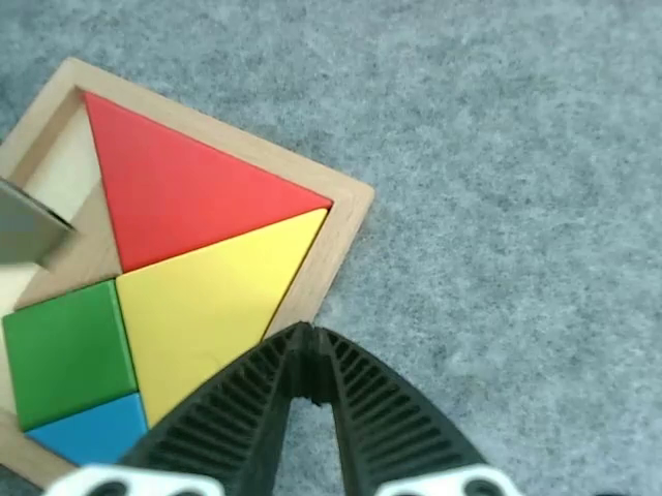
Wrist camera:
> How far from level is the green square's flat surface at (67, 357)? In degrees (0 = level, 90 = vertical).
2 degrees
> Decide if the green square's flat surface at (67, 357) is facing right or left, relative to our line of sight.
Left
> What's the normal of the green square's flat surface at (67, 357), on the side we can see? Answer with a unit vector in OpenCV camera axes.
(-0.08, -0.24, -0.97)
